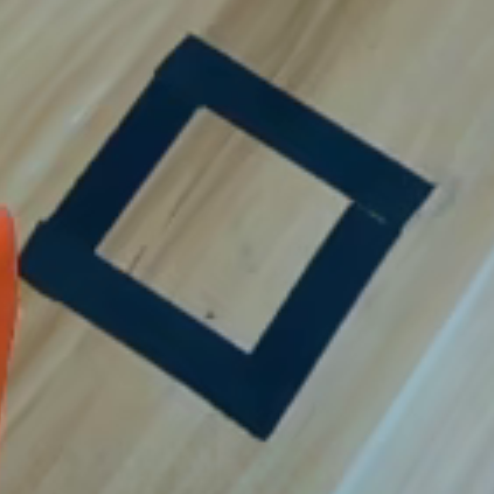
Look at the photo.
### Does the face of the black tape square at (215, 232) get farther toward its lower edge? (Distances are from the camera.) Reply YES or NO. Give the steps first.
Normal (right, down, forward): x=-0.08, y=-0.29, z=-0.95
Result: NO

